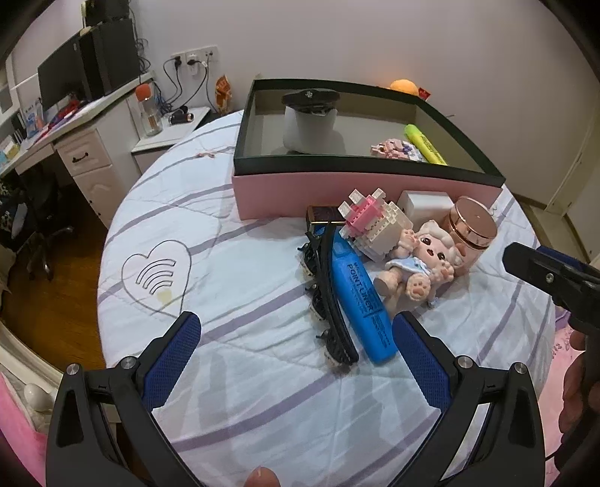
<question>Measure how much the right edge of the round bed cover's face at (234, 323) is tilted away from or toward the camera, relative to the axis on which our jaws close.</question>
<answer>1 degree away from the camera.</answer>
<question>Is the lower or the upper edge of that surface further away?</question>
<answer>The upper edge.</answer>
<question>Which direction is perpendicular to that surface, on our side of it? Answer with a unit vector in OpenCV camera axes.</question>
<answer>x=0.06, y=-0.59, z=-0.81</answer>
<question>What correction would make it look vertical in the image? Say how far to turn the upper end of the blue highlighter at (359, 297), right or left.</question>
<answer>Turn it 23 degrees right.</answer>
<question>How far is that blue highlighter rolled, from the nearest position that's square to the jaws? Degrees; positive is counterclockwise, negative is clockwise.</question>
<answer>25</answer>
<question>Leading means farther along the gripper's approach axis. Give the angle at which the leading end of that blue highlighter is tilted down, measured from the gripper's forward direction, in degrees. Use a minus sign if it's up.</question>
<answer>-44</answer>
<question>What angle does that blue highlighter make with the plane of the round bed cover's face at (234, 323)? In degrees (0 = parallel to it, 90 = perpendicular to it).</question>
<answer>4 degrees.</answer>
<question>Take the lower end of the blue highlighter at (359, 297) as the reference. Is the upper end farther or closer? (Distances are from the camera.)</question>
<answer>Farther.</answer>
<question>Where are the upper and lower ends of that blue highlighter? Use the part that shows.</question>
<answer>(330, 233) and (385, 362)</answer>
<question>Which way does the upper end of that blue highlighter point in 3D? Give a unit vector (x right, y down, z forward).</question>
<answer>x=-0.32, y=-0.81, z=0.49</answer>
